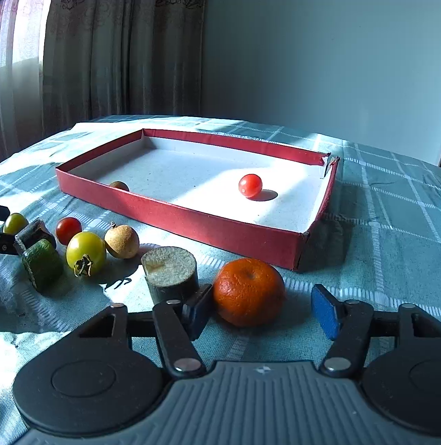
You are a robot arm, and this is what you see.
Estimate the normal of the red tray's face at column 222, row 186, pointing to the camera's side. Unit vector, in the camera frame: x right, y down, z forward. x=-0.01, y=-0.81, z=-0.59
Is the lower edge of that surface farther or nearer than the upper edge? Nearer
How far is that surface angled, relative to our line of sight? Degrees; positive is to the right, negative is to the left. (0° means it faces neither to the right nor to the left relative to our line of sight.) 0
